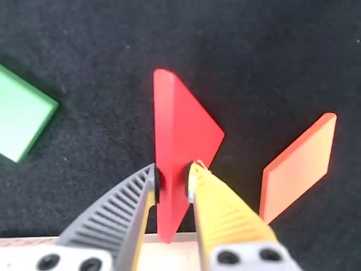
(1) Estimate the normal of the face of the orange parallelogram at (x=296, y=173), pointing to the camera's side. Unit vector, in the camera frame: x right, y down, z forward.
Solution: [0.17, 0.36, -0.92]
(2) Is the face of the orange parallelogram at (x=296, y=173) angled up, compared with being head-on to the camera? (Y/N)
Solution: N
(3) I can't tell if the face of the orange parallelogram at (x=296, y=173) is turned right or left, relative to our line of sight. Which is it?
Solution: Right.
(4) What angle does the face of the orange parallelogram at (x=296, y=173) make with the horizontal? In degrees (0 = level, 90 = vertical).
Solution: 6 deg.
